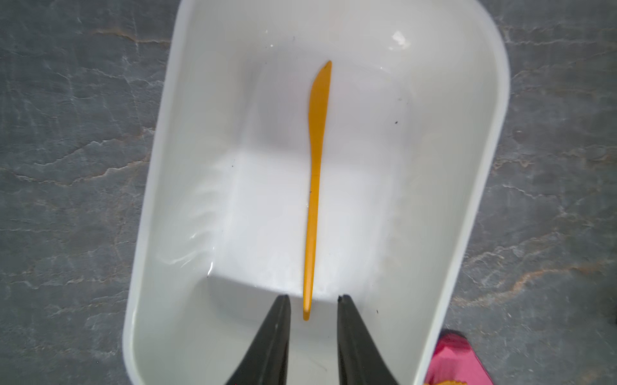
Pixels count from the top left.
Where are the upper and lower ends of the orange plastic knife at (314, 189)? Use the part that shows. (321, 60) and (306, 320)
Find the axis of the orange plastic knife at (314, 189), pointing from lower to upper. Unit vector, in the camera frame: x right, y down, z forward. [0.06, -0.99, -0.12]
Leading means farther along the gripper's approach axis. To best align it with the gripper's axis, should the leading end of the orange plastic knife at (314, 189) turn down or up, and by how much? Turn it 69 deg down
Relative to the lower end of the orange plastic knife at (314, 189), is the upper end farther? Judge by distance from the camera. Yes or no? No
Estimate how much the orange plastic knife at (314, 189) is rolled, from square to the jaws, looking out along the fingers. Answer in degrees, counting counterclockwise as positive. -4
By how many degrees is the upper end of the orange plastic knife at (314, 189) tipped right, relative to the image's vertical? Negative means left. 3
